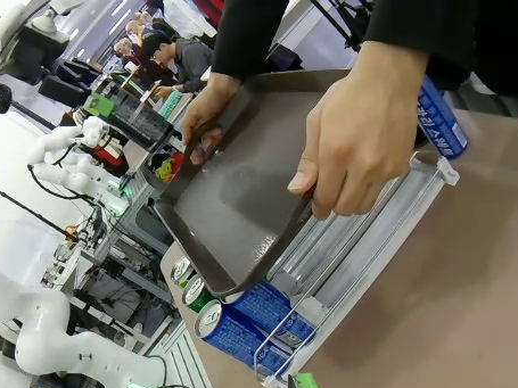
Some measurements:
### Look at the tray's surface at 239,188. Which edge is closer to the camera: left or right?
right

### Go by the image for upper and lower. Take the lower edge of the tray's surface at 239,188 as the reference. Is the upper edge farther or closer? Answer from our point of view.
farther

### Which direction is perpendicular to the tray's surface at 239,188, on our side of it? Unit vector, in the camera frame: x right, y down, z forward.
x=-0.70, y=-0.53, z=-0.48

